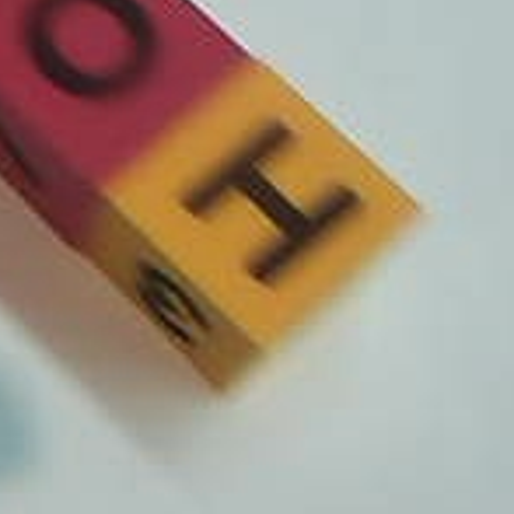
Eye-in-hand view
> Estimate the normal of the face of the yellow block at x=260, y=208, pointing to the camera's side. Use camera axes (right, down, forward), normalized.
(0.19, -0.23, -0.95)
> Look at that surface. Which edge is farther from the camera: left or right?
Right.
